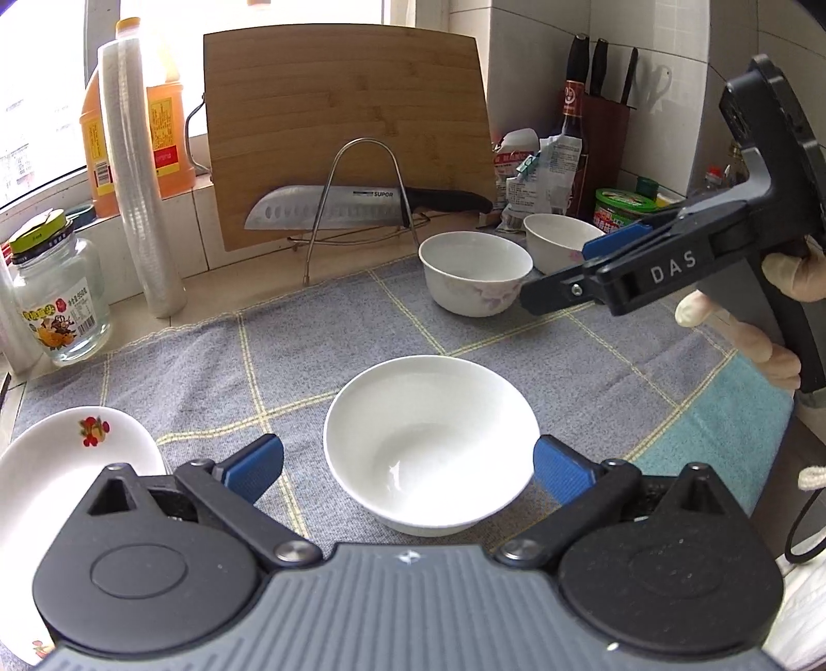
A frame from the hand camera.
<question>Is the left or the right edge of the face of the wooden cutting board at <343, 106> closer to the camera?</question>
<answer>Left.</answer>
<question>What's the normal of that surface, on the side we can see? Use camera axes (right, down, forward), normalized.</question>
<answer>(0.48, 0.25, -0.84)</answer>
